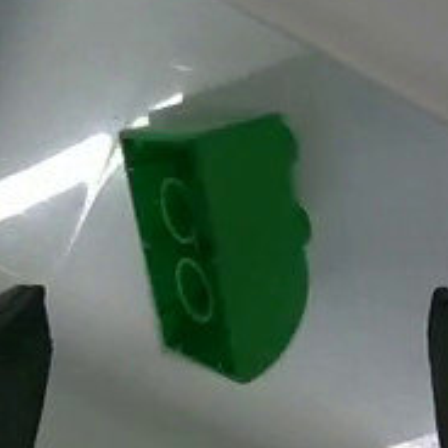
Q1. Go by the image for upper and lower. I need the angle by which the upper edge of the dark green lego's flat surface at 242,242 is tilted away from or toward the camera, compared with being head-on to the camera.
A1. 1 degree away from the camera

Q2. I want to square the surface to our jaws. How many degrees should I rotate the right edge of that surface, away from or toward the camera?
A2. turn it 56 degrees toward the camera

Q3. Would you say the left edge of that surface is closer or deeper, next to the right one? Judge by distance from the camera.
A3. closer

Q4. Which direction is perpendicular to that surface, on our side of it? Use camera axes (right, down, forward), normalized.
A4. (0.80, -0.02, -0.60)

